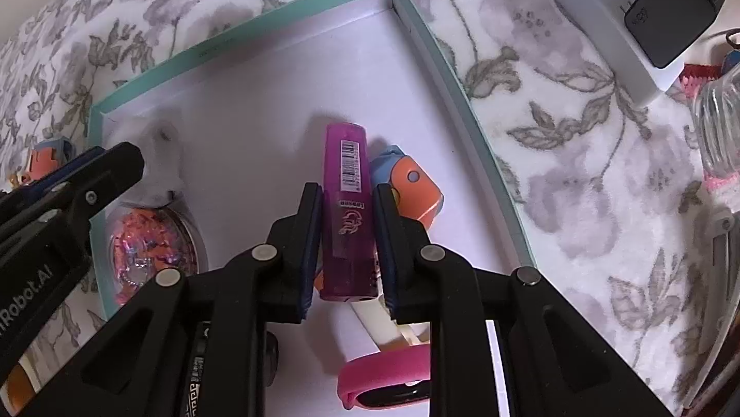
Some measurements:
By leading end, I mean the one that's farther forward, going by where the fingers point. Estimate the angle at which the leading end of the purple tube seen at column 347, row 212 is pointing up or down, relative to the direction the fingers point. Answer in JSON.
{"direction": "up", "degrees": 36}

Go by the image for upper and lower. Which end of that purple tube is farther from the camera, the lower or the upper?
Upper

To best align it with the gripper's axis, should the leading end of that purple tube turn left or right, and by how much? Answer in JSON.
{"turn": "none", "degrees": 0}

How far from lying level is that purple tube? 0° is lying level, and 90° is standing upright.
17 degrees

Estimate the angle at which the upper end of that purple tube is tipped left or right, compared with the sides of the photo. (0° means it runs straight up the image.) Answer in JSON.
{"direction": "none", "degrees": 0}

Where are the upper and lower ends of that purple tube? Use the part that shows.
column 347, row 122 and column 348, row 301

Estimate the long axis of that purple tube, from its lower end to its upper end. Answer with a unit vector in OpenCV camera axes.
(-0.04, -0.93, 0.36)

